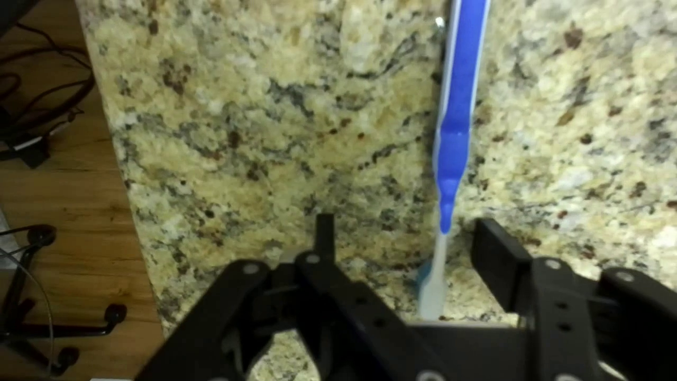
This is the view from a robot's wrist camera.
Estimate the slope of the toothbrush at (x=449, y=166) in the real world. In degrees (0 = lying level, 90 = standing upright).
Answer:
0°.
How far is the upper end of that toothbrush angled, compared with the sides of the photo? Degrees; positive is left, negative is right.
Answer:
-6
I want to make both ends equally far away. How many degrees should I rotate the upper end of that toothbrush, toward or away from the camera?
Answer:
Turn it away from the camera by 28°.
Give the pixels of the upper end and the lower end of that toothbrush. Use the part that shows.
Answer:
(x=468, y=0) and (x=431, y=320)
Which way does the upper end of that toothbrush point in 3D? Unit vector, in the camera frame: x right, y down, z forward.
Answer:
x=-0.03, y=-0.88, z=-0.47
